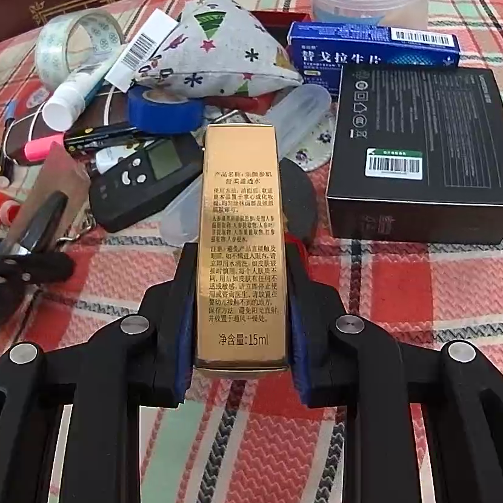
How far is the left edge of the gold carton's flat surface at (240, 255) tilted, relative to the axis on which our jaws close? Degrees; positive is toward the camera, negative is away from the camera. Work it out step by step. Normal (right, down, forward): (-0.05, -0.39, -0.92)
Line between the fingertips: (1.00, 0.00, 0.03)
Result: -5
